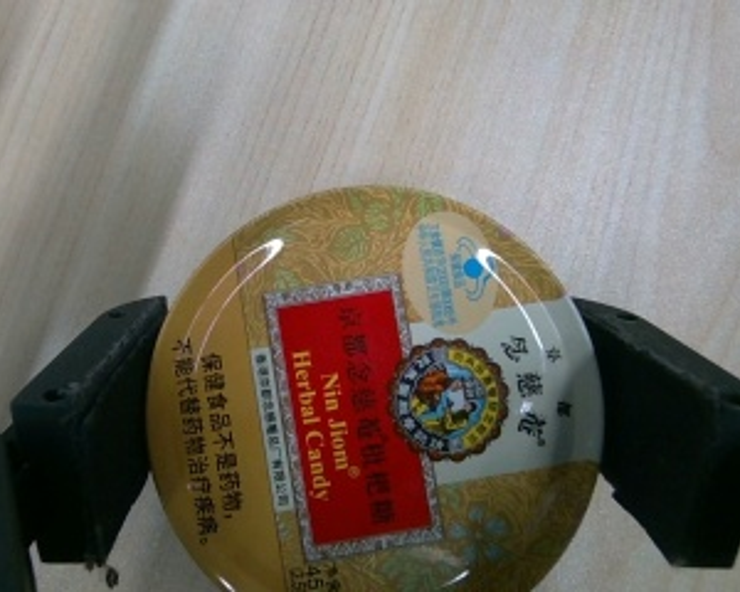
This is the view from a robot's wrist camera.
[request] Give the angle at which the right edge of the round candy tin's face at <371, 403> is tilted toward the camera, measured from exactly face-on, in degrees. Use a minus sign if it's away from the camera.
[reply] -6
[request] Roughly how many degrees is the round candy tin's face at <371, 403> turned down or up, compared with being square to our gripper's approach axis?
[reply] Up by 23 degrees.
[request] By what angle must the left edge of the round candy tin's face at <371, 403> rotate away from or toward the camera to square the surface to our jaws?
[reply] 0 degrees.
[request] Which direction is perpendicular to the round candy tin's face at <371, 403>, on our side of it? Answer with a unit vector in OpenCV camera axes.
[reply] x=0.10, y=-0.09, z=-0.99
